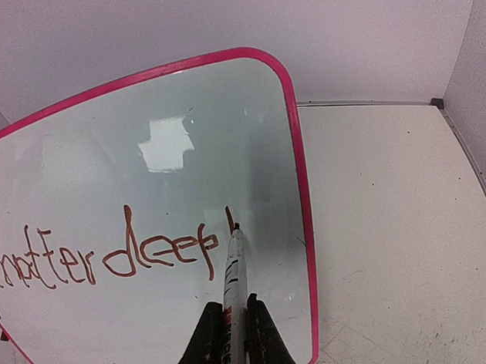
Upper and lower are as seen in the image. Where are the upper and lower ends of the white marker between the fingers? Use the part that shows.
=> (236, 223) and (234, 363)
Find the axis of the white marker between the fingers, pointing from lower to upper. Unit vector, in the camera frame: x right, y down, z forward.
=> [-0.02, -0.17, 0.99]
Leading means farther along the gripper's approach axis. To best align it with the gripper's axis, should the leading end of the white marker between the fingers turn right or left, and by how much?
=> turn it left by 1°
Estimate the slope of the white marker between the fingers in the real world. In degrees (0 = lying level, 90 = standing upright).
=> 43°
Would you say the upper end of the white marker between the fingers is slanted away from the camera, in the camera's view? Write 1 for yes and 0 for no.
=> 1
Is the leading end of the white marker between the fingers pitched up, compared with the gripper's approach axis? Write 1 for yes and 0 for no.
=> 0
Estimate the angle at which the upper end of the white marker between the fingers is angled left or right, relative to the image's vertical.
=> right by 1°
